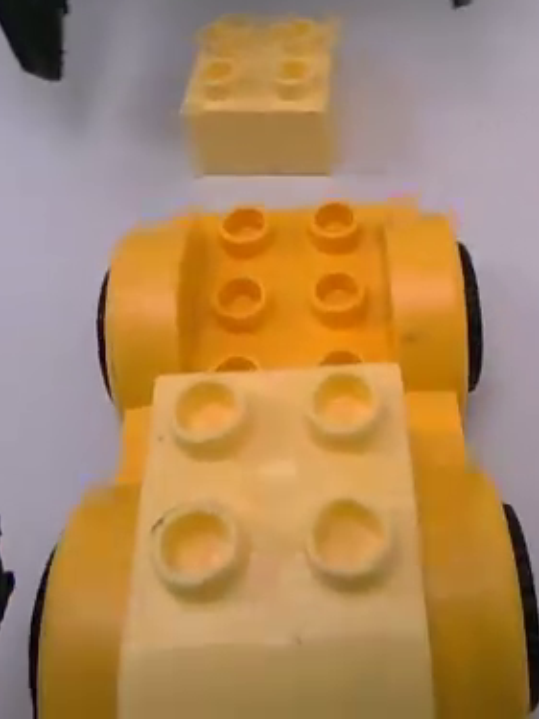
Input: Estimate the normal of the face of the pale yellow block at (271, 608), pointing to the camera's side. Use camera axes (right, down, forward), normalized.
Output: (-0.11, -0.59, -0.80)
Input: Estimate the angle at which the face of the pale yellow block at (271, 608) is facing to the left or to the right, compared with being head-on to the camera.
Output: 7° left
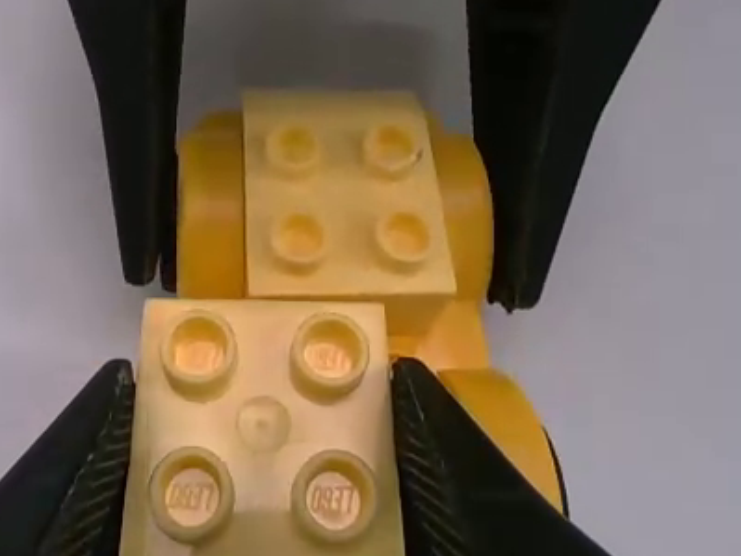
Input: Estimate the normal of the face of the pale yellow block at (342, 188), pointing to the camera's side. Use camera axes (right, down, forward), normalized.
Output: (0.15, -0.33, -0.93)
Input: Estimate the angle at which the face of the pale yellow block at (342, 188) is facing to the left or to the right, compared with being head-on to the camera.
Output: 8° right
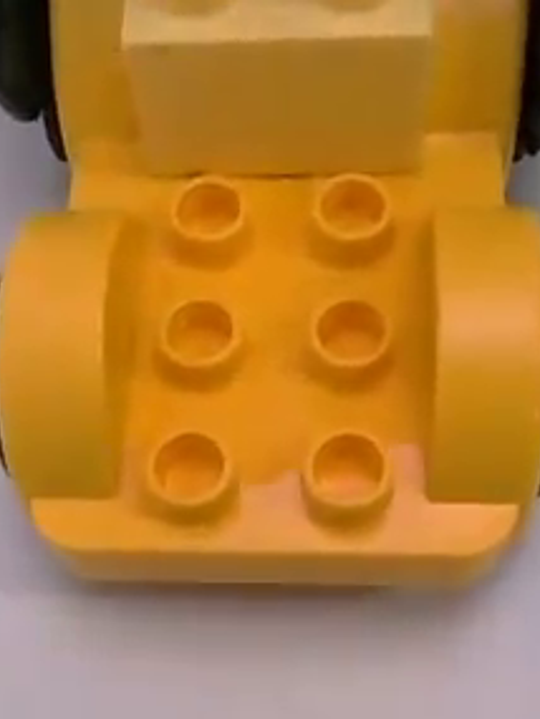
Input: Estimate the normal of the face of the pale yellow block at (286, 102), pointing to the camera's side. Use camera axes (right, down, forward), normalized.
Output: (-0.05, 0.76, -0.65)
